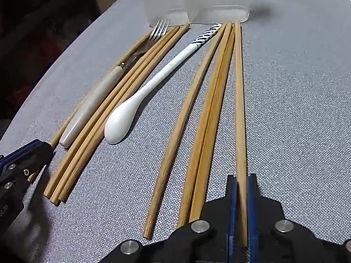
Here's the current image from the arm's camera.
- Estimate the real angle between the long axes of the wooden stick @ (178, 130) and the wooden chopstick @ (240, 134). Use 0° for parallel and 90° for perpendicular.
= 9 deg.
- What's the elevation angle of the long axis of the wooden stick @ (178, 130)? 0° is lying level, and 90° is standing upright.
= 0 deg.
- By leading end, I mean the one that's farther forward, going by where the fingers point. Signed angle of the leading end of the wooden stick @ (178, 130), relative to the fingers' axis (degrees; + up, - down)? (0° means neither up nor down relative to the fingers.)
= 38
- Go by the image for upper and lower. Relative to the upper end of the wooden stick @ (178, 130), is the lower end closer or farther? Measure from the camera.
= Closer.
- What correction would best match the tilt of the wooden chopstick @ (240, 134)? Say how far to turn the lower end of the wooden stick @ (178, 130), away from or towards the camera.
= Turn it towards the camera by 5 deg.
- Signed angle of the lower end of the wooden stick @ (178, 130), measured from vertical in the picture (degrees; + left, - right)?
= 20
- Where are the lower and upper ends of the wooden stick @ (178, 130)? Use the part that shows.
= (144, 238) and (222, 25)
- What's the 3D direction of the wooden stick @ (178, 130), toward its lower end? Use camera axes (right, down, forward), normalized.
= [-0.30, 0.79, -0.53]
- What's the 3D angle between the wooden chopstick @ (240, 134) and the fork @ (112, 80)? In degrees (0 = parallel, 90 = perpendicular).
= 15 deg.
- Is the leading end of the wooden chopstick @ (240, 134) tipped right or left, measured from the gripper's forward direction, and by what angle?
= Left by 1 deg.
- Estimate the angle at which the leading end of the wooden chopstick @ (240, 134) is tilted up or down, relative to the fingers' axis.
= Up by 36 deg.
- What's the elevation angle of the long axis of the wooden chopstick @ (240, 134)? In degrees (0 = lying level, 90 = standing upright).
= 1 deg.
